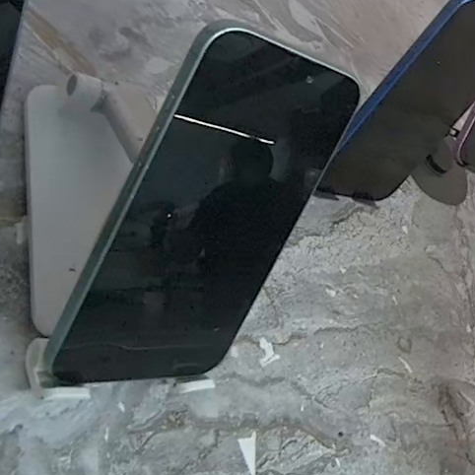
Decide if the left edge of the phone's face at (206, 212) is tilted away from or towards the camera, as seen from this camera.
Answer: Towards.
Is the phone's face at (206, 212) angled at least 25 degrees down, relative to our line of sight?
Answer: Yes.
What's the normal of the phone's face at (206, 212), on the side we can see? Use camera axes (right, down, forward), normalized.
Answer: (0.42, 0.55, -0.72)
